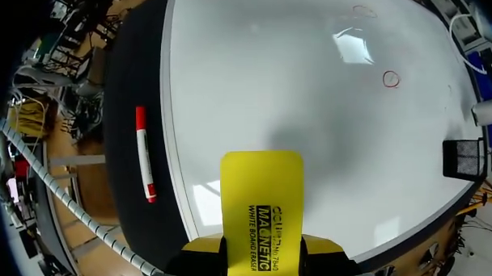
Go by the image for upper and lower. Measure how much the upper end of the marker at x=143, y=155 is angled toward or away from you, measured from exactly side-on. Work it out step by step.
Ends: upper x=139, y=106; lower x=153, y=202
Axis, lower to upper (right, down, forward): [-0.19, -0.98, 0.12]
Result: 8° away from me
